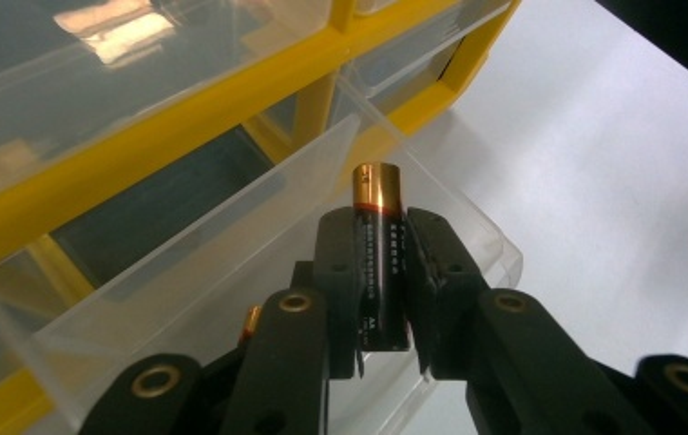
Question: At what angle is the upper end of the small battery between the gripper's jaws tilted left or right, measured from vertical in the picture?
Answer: 3 deg left

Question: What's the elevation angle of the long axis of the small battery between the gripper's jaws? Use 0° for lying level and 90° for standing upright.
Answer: 13 deg

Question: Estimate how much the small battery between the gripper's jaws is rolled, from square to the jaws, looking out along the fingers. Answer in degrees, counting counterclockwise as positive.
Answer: 2

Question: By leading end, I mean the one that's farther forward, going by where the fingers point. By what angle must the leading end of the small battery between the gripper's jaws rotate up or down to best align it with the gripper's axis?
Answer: turn it 63 deg down

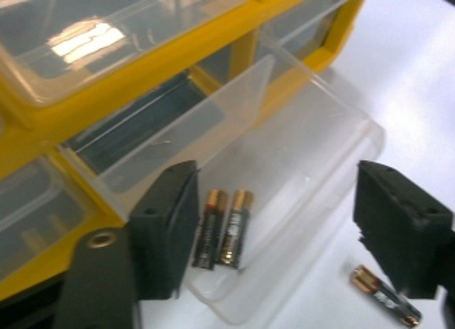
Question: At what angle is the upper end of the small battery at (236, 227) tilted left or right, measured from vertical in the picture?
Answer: 14 deg right

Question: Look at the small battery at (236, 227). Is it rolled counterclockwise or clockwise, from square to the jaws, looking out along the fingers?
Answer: clockwise

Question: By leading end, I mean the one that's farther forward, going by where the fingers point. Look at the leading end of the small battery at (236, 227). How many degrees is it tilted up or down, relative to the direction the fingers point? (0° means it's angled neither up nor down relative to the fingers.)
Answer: 45 deg up

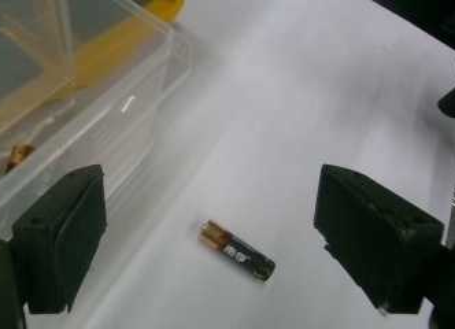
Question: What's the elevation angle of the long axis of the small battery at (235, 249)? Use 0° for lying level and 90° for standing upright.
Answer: 5 deg

